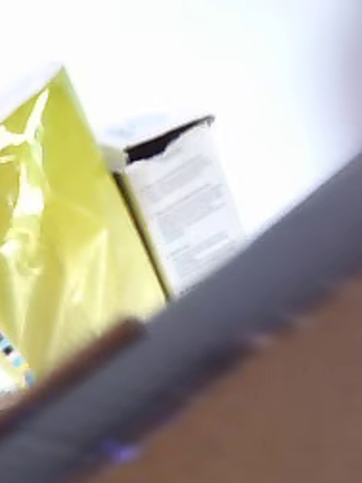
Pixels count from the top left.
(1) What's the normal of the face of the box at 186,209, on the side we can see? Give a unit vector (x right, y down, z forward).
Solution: x=0.57, y=0.14, z=-0.81
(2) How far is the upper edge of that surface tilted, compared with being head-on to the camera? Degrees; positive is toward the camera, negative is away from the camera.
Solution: 8
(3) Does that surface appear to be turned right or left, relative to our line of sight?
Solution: right
